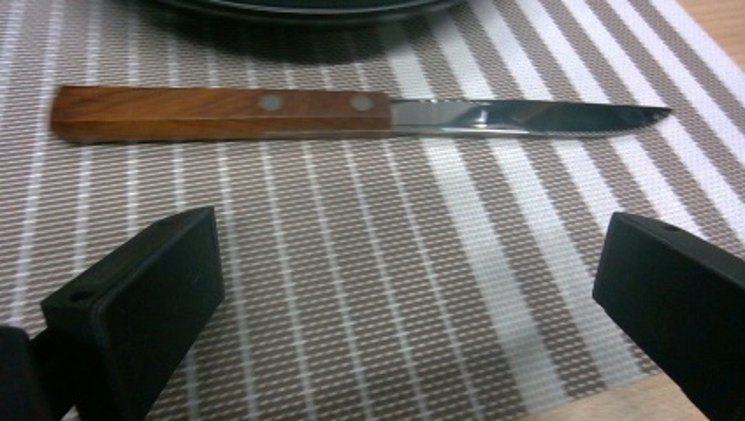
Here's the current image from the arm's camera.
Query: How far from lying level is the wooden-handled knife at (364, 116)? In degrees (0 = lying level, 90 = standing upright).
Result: 3°
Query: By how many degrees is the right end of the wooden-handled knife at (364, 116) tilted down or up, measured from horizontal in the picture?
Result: down by 1°
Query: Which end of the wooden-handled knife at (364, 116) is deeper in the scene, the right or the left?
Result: the right end
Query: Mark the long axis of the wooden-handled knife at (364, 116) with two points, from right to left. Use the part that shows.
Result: (668, 123) and (48, 112)
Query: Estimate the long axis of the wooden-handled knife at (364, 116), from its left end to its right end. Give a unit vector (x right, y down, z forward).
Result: [0.99, -0.02, 0.17]
